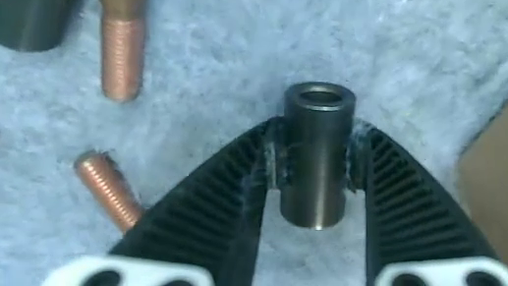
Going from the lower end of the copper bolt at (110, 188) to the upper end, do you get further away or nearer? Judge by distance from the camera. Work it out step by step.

Ends: upper (85, 152); lower (135, 224)
Axis, lower to upper (right, down, forward): [-0.42, -0.78, -0.46]
Result: nearer

